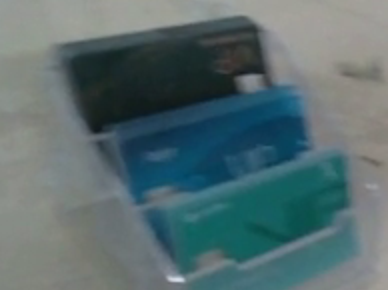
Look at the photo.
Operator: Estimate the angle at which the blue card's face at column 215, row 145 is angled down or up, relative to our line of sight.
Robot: 3° up.
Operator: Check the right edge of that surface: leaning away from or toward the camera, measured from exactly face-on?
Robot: Away from the camera.
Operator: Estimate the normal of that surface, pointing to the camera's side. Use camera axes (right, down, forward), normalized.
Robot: [0.43, -0.05, -0.90]
